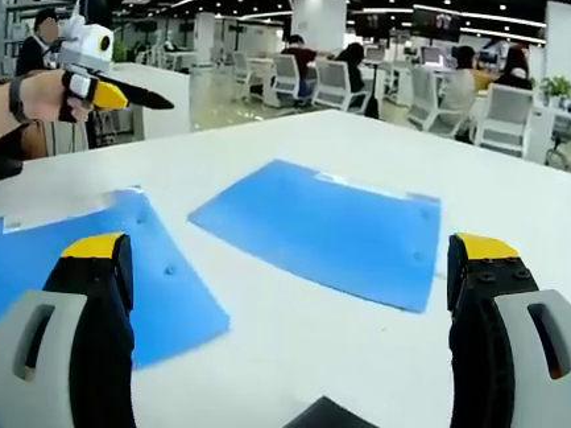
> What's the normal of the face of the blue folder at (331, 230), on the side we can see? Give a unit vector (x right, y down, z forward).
(0.01, -0.80, -0.60)
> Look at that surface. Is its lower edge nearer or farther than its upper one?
nearer
